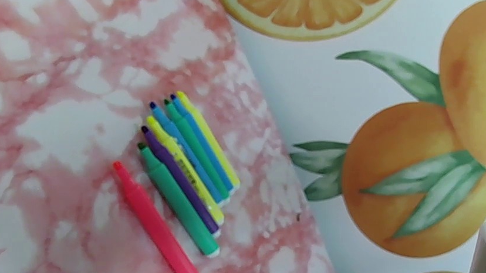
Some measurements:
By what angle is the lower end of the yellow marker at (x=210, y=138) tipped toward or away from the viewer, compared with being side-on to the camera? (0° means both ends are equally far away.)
away by 6°
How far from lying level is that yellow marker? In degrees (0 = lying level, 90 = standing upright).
2°
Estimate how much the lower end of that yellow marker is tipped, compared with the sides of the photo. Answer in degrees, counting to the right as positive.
31
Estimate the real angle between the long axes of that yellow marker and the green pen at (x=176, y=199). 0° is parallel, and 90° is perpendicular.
3°
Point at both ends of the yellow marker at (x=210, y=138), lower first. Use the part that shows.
(x=239, y=187) and (x=180, y=89)
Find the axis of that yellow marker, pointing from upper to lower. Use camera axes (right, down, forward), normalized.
(0.50, 0.86, 0.14)
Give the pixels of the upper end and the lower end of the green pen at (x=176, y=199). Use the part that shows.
(x=139, y=143) and (x=215, y=256)
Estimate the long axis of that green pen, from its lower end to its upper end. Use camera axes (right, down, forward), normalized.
(-0.50, -0.85, -0.19)
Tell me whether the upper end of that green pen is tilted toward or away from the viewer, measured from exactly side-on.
toward
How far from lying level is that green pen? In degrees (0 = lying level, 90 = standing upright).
1°
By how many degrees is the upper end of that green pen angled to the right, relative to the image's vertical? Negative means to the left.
-34
